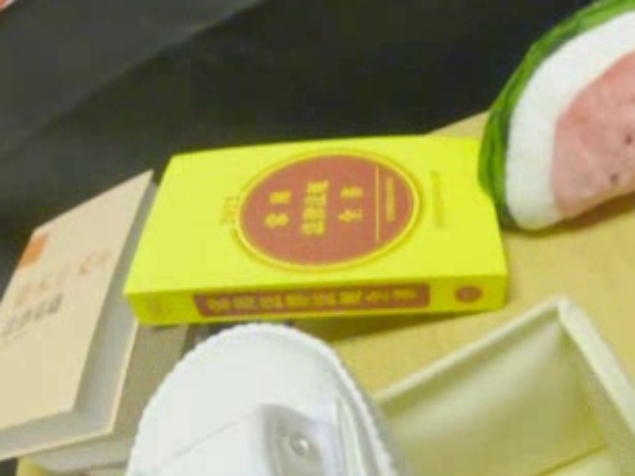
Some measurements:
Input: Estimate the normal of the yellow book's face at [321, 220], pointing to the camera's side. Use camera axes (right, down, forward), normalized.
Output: [-0.10, -0.69, -0.71]
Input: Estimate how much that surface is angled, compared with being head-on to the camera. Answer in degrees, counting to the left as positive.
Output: 8
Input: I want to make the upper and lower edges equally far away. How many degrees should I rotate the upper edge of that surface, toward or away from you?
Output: Turn it 46° toward me
